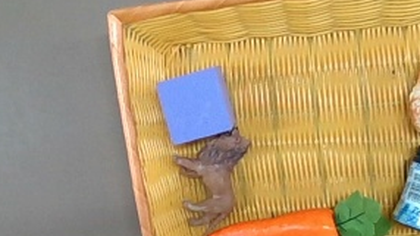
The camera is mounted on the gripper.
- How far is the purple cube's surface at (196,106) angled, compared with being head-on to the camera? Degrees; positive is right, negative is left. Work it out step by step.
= Normal (right, down, forward): [-0.14, 0.05, -0.99]
Result: -10
